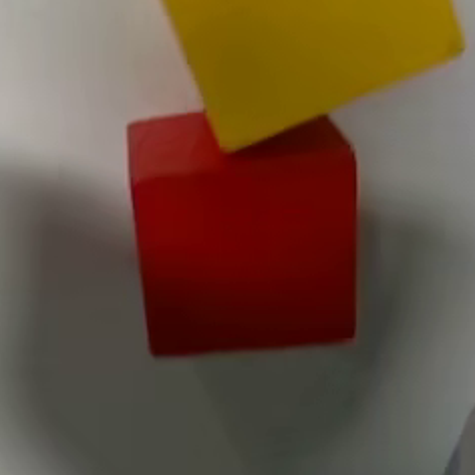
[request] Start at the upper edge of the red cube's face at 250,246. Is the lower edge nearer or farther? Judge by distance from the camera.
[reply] Farther.
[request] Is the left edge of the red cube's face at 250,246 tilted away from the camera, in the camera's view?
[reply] No.
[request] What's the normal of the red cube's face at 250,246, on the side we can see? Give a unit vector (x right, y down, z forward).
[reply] x=0.13, y=0.37, z=-0.92
